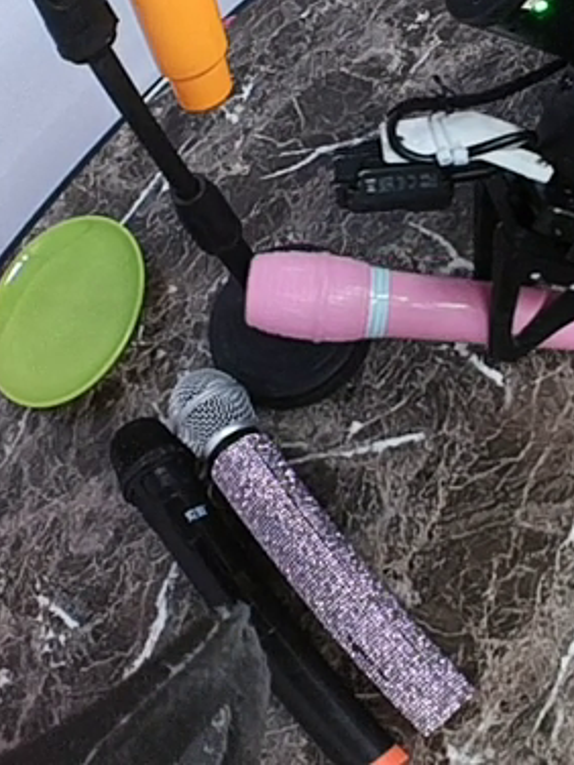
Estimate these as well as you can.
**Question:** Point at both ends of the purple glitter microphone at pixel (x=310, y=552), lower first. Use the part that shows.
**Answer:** (x=450, y=718) and (x=187, y=373)

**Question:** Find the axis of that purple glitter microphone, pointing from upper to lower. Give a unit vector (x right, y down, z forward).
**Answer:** (0.53, 0.72, -0.45)

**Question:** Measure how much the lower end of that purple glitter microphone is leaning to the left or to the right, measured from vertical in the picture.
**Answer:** To the right by 37 deg.

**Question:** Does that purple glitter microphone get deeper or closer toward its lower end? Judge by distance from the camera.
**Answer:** Closer.

